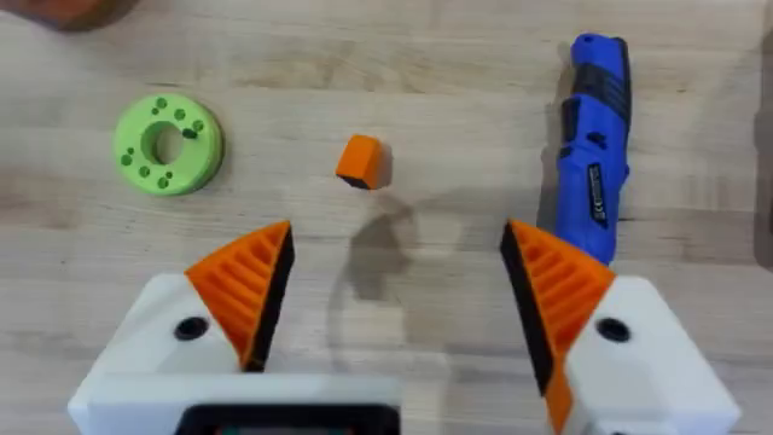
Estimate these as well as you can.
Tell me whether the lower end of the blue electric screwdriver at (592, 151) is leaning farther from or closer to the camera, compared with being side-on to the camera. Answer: Closer.
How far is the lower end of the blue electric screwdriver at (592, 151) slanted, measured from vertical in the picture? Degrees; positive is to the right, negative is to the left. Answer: -6
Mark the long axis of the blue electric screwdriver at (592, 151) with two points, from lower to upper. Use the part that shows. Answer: (582, 261) and (604, 32)
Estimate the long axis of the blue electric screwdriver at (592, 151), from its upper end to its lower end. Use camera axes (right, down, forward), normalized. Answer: (-0.15, 0.99, -0.09)
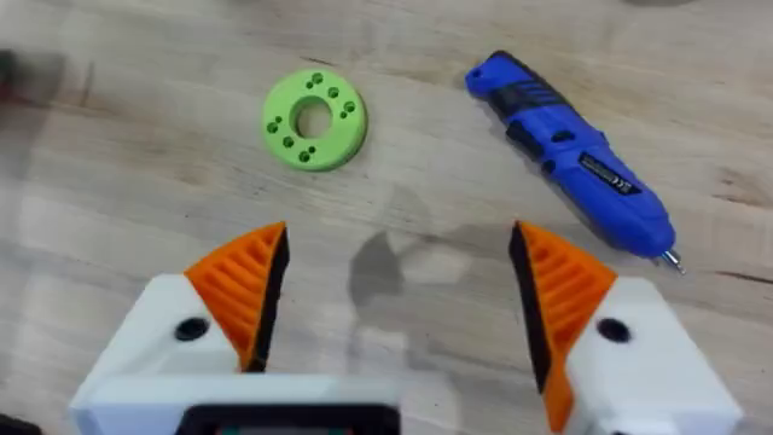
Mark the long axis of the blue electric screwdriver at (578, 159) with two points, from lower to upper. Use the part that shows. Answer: (682, 273) and (484, 57)
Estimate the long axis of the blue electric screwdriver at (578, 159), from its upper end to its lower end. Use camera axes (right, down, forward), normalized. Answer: (0.59, 0.78, -0.22)
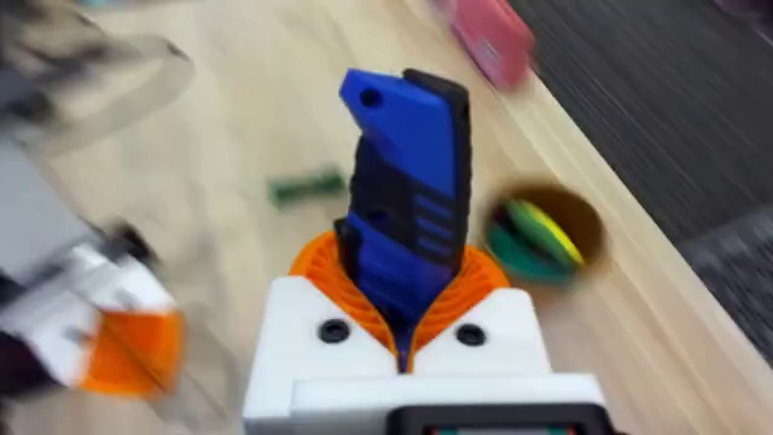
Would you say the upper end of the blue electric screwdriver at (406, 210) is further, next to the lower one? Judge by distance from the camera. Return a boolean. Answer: False
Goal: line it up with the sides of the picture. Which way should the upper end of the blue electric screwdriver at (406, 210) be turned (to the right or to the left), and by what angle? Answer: Turn it 4° left.
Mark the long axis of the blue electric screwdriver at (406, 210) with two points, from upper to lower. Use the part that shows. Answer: (417, 70) and (395, 349)
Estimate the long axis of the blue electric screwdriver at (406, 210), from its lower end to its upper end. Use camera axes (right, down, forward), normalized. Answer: (0.05, -0.91, -0.40)
